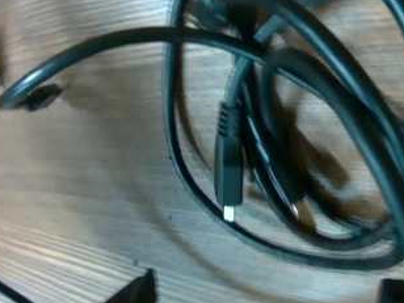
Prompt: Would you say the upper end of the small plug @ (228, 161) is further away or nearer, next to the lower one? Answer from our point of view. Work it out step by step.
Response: Ends: upper (227, 102); lower (229, 221)
Axis, lower to upper (right, down, forward): (-0.04, -0.94, -0.35)
Result: nearer

